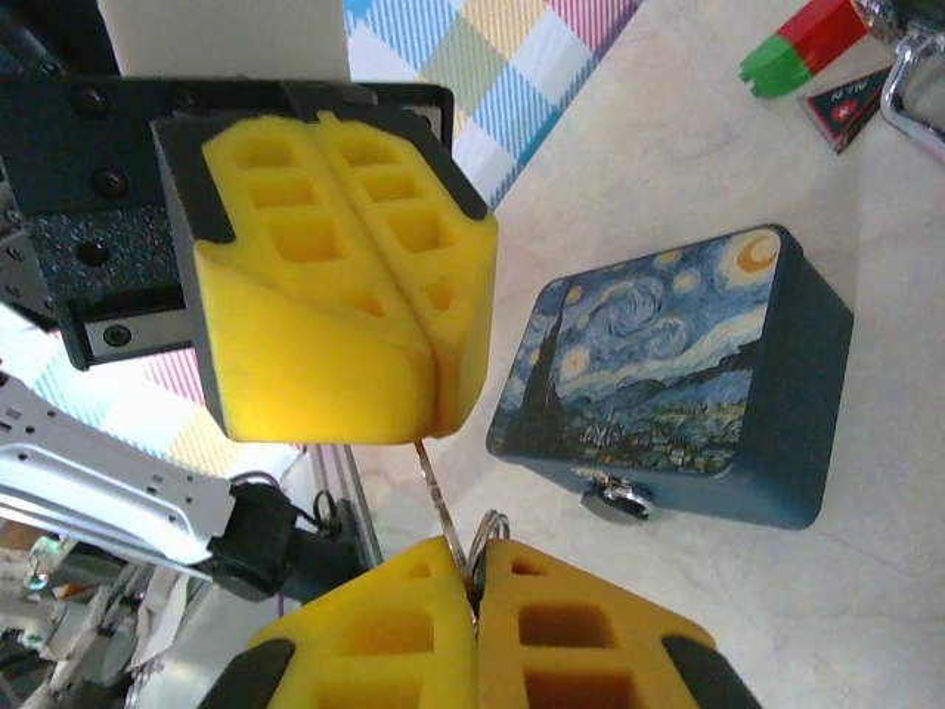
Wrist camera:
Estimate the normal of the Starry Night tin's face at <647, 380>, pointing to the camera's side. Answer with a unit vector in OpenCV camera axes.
(-0.74, -0.47, -0.48)
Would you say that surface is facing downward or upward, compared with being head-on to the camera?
upward
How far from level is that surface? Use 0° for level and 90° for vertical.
1 degree
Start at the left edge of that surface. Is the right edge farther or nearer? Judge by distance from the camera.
nearer
